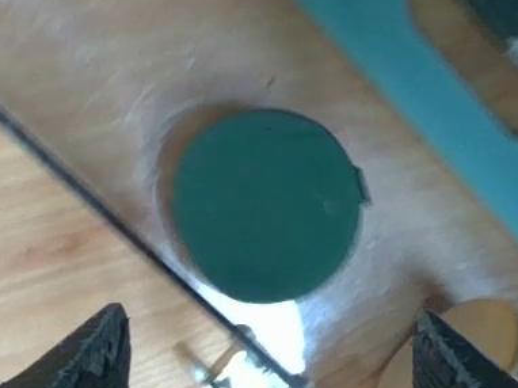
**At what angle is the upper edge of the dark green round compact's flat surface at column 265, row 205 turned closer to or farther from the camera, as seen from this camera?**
3 degrees closer to the camera.

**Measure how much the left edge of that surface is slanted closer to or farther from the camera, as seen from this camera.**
16 degrees closer to the camera.

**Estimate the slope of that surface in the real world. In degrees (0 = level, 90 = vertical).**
1 degree.

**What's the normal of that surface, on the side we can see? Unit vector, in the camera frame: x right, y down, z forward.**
x=0.26, y=0.03, z=-0.96

